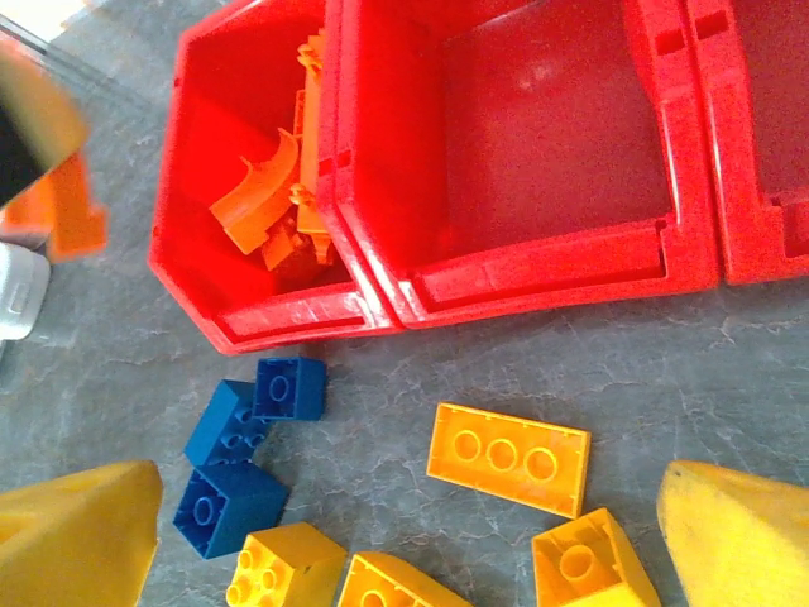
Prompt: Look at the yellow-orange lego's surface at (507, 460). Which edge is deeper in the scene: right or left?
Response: left

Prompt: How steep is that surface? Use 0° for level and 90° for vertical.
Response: 2 degrees

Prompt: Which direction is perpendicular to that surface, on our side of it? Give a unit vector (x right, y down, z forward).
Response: (-0.56, -0.21, -0.80)

